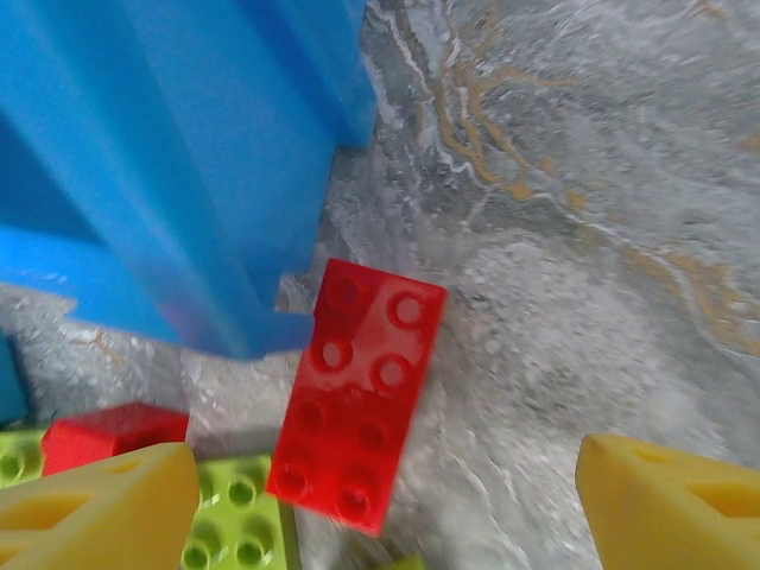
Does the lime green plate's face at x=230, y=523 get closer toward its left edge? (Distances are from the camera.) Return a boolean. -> False
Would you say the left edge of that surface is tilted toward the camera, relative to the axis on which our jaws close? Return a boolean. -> False
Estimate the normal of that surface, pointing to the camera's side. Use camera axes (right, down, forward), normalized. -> x=-0.18, y=-0.07, z=-0.98
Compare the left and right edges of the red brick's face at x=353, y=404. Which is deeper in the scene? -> Left
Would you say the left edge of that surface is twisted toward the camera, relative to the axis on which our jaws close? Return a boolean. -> False
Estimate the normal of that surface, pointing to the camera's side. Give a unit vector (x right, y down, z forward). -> x=-0.15, y=-0.04, z=-0.99
